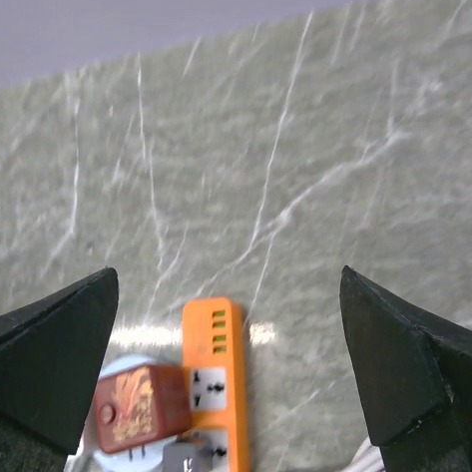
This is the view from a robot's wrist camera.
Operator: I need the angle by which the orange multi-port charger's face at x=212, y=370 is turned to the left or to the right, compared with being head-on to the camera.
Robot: left by 21°
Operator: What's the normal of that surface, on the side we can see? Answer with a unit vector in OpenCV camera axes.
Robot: x=-0.30, y=-0.32, z=-0.90
